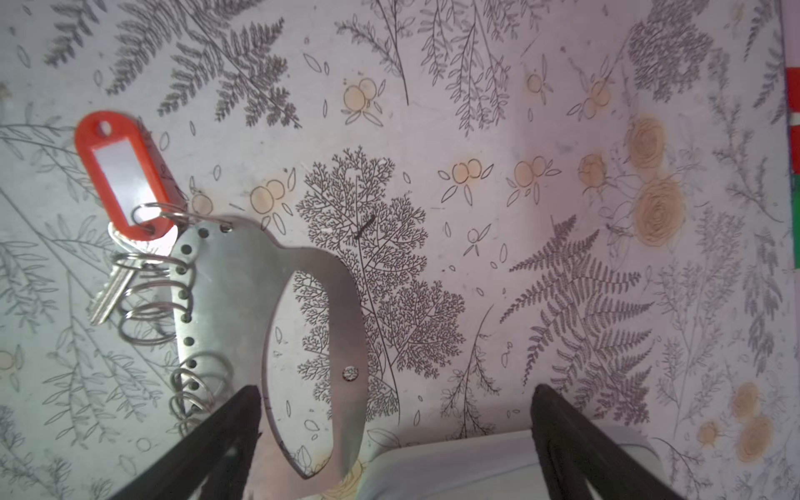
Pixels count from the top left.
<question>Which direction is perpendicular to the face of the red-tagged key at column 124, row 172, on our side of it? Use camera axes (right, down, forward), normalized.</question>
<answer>(0.26, 0.14, -0.96)</answer>
